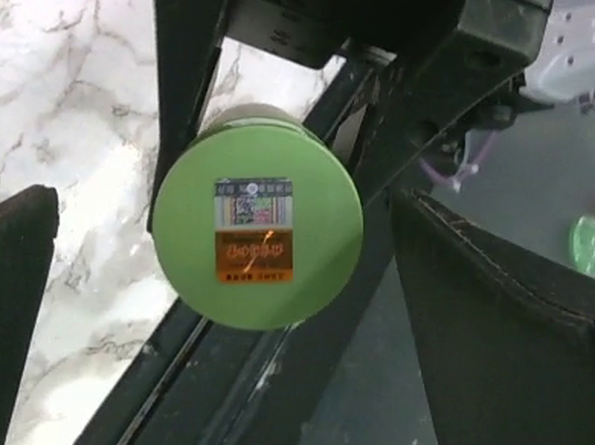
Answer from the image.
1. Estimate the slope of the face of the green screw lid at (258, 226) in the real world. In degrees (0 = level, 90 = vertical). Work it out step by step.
Normal (right, down, forward): [0.13, 0.21, -0.97]
Up: [0.63, 0.00, -0.78]
Result: 34 deg.
